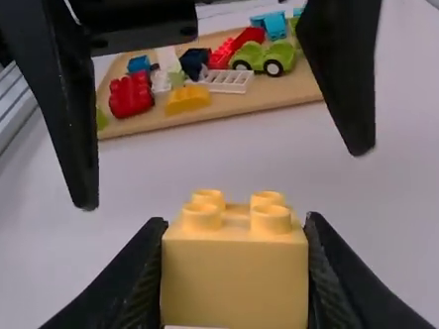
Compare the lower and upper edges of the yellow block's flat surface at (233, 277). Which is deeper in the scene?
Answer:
The lower edge.
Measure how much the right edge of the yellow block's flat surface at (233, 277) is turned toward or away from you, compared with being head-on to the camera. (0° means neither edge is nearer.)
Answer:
Toward me by 2 degrees.
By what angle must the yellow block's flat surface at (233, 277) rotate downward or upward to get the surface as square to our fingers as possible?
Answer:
Turn it downward by 26 degrees.
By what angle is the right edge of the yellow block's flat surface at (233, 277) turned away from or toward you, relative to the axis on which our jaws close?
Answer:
Toward me by 2 degrees.
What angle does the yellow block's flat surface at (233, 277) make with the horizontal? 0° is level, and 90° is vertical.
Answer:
58 degrees.
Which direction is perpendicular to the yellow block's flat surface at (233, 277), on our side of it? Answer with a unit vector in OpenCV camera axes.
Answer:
[-0.07, 0.17, -0.98]
